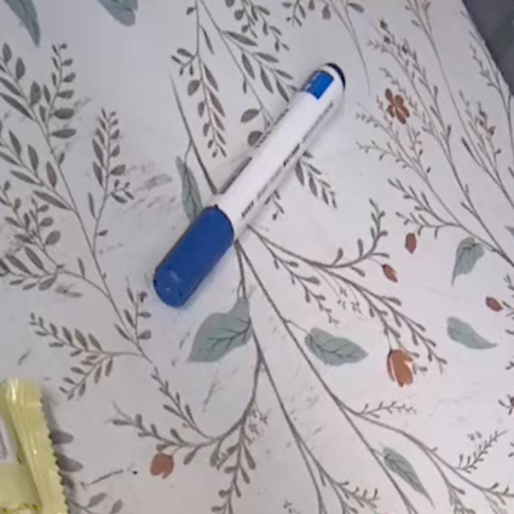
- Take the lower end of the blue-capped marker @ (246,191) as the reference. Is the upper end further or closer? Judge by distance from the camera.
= further
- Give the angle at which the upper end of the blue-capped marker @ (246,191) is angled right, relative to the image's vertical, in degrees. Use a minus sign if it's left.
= 39
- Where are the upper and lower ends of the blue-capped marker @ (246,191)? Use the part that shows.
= (341,71) and (160,298)
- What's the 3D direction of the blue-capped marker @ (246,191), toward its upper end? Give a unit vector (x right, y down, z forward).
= [0.47, -0.52, 0.71]
